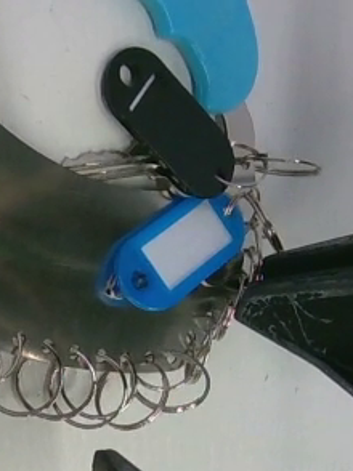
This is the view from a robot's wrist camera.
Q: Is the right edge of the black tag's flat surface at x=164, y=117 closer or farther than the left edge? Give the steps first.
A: Normal (right, down, forward): [0.55, 0.04, -0.83]
Result: Farther.
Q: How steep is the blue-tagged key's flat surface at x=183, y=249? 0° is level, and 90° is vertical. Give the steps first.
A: Normal (right, down, forward): [0.60, -0.21, -0.77]
Up: [0.71, 0.08, -0.70]
Result: 18°.
